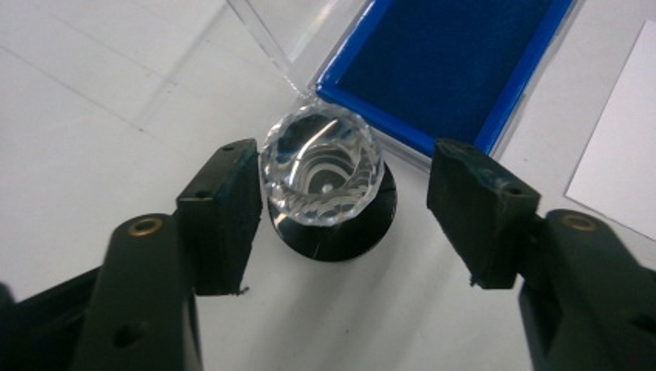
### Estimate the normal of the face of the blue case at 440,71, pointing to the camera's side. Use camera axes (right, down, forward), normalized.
x=-0.05, y=-0.23, z=-0.97

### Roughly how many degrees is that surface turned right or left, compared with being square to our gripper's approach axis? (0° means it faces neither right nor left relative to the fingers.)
left by 3°

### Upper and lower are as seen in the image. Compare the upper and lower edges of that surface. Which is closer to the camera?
the lower edge

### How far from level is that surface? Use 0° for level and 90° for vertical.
1°

